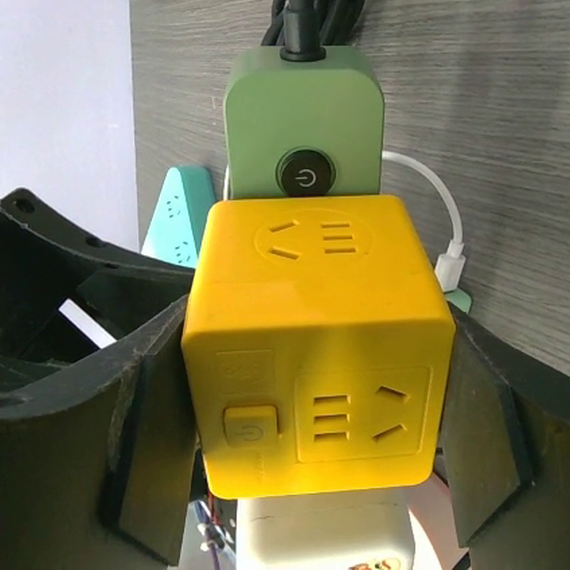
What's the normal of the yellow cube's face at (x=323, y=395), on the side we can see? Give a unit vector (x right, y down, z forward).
(-0.01, 0.51, -0.86)

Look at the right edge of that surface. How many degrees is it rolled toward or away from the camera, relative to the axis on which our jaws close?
away by 4 degrees

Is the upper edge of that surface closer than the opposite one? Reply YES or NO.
YES

